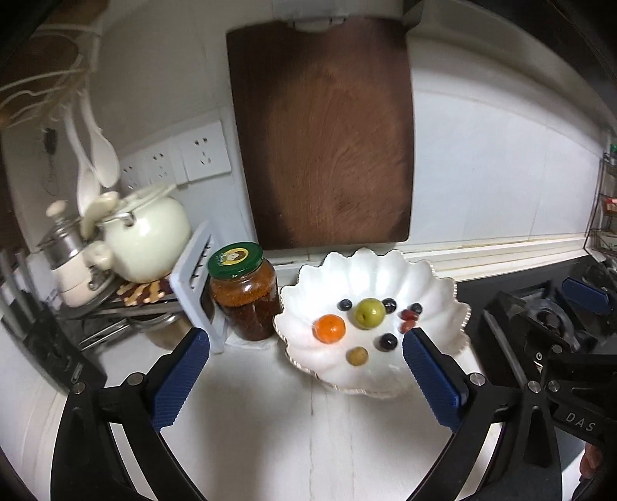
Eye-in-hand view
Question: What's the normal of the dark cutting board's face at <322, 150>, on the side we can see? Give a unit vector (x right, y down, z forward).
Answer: (-0.02, 0.52, -0.86)

